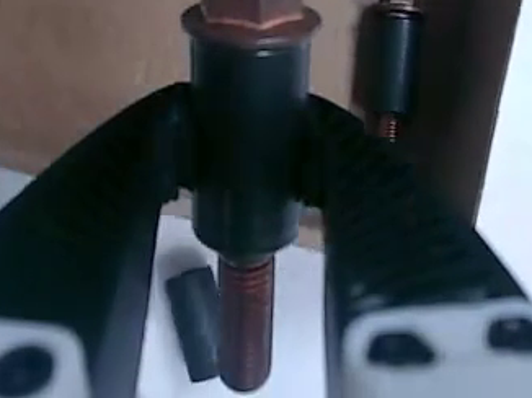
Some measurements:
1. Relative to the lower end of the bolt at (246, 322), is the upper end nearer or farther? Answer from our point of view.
nearer
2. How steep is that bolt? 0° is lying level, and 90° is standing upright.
36°
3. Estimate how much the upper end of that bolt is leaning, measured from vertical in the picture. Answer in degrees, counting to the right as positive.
1
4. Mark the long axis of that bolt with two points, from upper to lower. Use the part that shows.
(247, 256) and (245, 392)
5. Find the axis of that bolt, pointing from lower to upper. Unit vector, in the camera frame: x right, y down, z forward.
(0.01, -0.83, -0.56)
